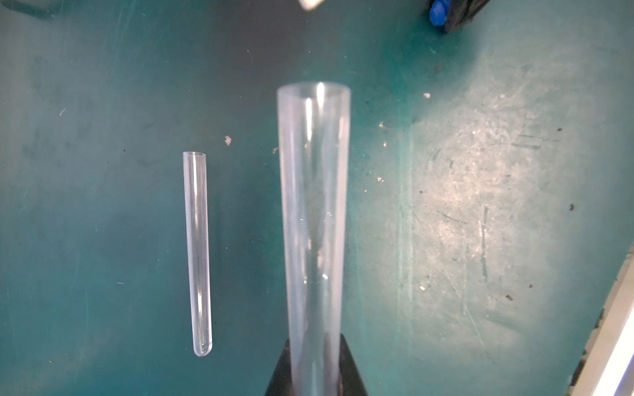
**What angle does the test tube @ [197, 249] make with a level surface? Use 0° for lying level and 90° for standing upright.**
1 deg.

